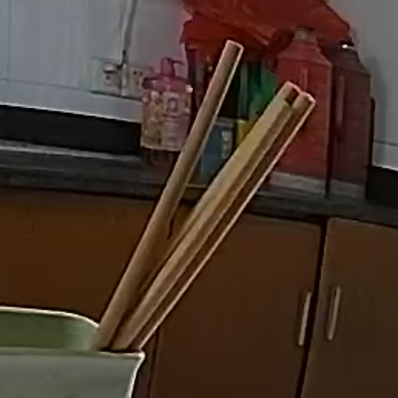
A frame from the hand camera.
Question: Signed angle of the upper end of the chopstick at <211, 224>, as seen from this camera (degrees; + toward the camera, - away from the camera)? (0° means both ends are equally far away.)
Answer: 7

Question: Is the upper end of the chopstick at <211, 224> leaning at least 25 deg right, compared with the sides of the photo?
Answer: yes

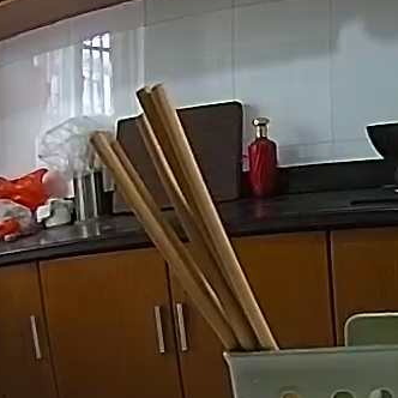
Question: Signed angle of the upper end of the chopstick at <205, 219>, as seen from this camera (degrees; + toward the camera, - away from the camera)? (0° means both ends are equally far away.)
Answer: 7

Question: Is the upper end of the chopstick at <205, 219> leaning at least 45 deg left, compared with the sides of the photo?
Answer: no

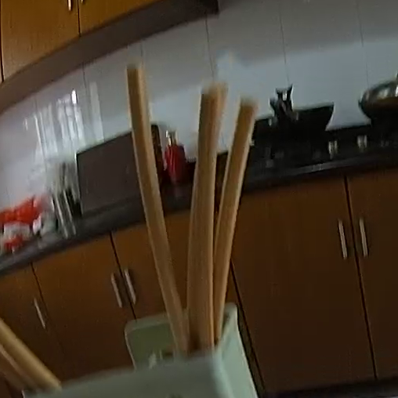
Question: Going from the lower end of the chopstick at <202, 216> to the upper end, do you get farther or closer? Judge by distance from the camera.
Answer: closer

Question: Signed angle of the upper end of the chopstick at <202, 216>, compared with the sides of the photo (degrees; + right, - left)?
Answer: 4

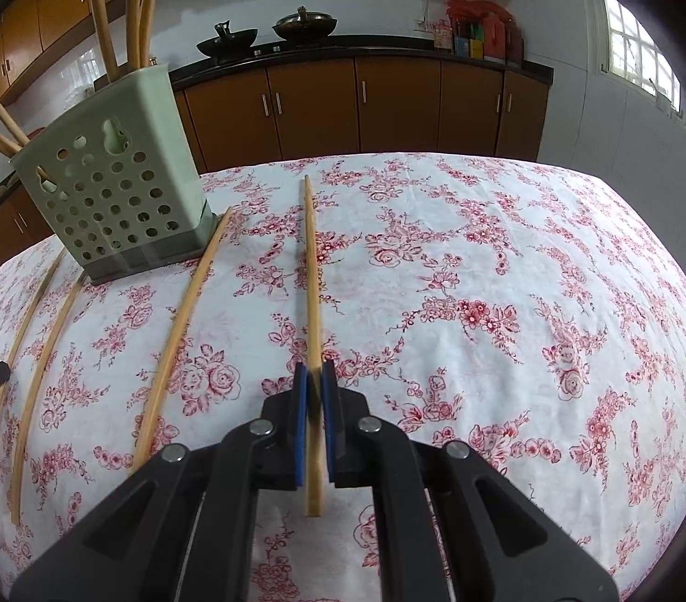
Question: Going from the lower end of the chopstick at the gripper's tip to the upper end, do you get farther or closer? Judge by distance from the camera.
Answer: farther

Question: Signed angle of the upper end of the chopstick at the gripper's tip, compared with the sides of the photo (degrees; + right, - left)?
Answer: -1

